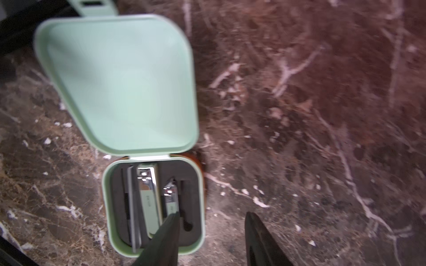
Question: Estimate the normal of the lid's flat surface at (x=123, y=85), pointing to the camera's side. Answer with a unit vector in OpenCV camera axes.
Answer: (0.05, 0.59, -0.80)

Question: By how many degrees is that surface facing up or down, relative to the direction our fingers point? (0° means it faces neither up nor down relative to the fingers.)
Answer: down by 11°

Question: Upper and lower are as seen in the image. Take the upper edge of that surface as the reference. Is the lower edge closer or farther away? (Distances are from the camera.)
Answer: farther away

